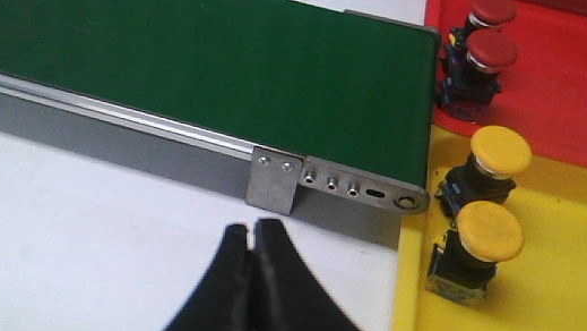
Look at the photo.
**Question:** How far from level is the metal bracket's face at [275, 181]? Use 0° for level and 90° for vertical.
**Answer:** 89 degrees.

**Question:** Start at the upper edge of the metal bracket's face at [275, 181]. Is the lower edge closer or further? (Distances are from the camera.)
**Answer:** Further.

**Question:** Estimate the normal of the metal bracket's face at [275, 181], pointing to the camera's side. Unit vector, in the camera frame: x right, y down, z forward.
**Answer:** x=-0.23, y=0.77, z=-0.59

